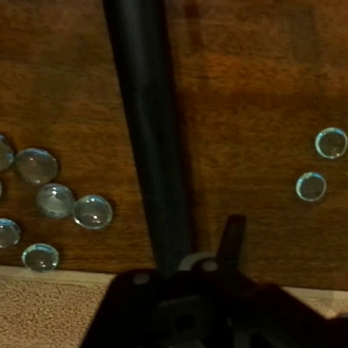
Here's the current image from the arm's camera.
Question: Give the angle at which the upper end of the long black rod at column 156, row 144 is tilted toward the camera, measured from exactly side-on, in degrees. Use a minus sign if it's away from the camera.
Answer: 18

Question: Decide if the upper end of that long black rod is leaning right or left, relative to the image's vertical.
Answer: left

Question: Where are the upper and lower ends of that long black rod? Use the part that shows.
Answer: column 134, row 0 and column 176, row 274

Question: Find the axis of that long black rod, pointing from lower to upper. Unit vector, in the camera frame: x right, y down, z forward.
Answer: x=-0.12, y=-0.93, z=-0.35

